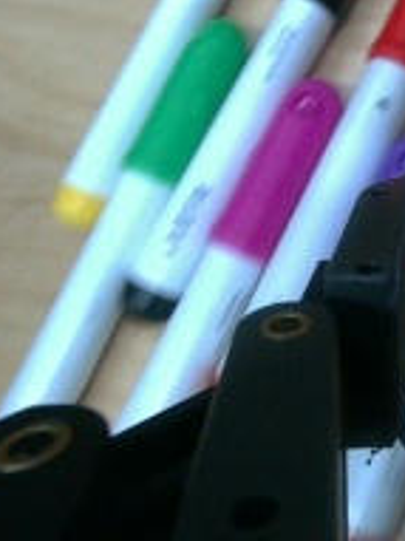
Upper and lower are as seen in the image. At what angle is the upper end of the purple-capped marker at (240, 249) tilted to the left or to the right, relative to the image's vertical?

27 degrees to the right.

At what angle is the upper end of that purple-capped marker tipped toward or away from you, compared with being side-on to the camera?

3 degrees toward me.

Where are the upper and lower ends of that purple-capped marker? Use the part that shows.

(325, 82) and (144, 438)

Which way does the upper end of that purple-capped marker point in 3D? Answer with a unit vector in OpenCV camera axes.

x=0.42, y=-0.90, z=-0.10

